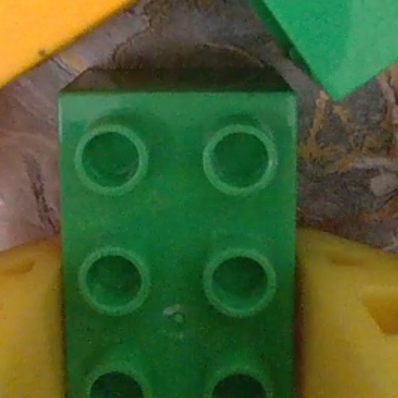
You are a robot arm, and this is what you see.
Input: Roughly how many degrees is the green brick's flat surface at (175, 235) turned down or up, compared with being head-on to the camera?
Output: 22° down.
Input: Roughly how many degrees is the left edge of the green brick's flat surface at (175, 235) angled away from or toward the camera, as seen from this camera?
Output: 3° toward.
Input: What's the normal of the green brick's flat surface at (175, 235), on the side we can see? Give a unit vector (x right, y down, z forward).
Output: [0.08, 0.32, -0.94]
